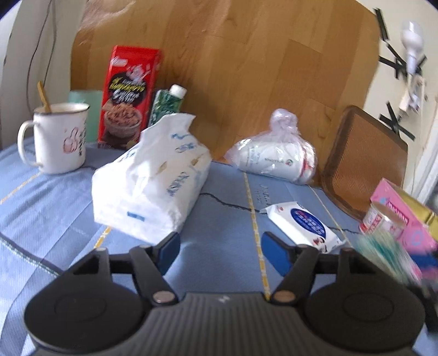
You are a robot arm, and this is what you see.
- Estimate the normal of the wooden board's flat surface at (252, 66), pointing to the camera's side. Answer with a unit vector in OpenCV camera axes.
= x=0.03, y=0.46, z=-0.89
